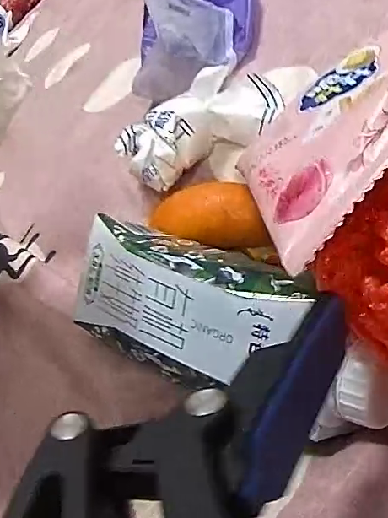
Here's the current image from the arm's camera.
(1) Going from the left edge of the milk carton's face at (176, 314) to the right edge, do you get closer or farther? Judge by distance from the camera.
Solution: Closer
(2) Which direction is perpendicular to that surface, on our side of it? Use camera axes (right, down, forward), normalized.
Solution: x=-0.60, y=-0.08, z=-0.79
